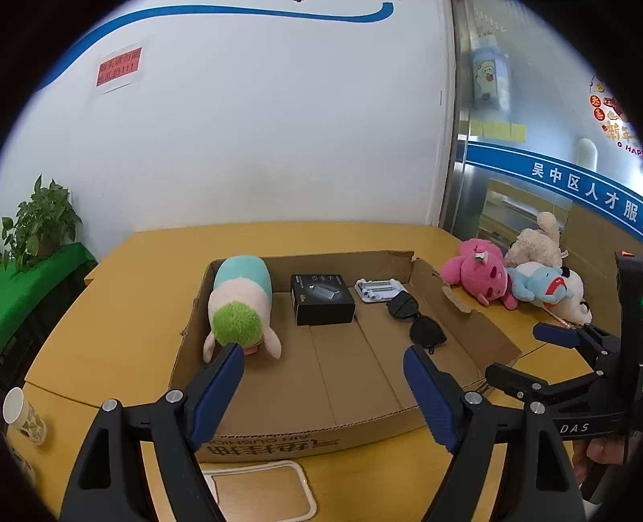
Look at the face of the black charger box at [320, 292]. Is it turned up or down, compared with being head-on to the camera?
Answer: Up.
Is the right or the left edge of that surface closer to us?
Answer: Left.
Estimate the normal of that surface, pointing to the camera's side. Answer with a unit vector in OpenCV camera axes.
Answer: x=0.11, y=-0.89, z=-0.44
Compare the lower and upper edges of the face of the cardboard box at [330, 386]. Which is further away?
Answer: Upper.
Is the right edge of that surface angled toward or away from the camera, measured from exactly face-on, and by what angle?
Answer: Away by 6 deg.
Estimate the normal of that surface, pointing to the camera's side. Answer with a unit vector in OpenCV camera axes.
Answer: x=0.07, y=-0.90, z=-0.44
